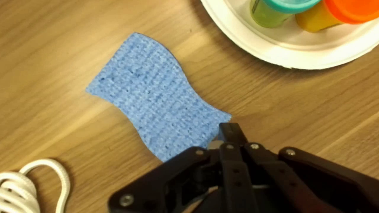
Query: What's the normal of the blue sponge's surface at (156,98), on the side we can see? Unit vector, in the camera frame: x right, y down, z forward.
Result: [0.04, 0.01, -1.00]
